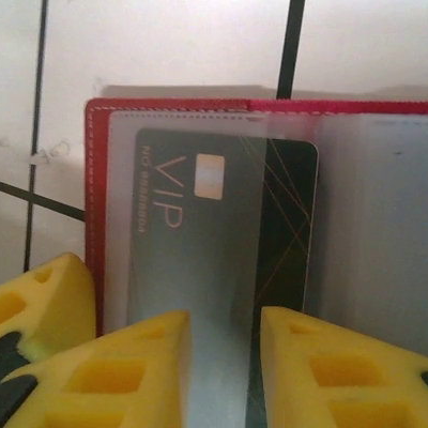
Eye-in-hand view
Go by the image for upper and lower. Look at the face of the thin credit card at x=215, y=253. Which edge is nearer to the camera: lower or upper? upper
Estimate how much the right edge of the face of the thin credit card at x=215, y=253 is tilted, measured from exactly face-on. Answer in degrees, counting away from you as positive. -32
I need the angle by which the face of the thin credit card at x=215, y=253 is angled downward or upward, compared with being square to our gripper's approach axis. up by 23 deg
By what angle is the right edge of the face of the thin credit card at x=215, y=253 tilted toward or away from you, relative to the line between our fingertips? toward by 31 deg
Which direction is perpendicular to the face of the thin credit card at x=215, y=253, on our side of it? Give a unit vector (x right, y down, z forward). [-0.52, 0.13, -0.84]
